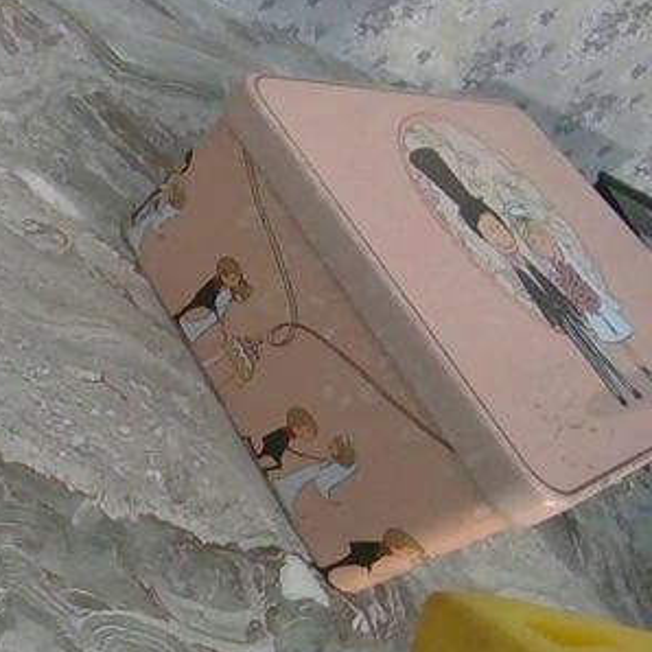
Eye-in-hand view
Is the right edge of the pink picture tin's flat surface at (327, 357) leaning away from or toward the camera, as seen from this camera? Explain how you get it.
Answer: Normal (right, down, forward): x=-0.53, y=0.13, z=-0.84
Result: Toward the camera
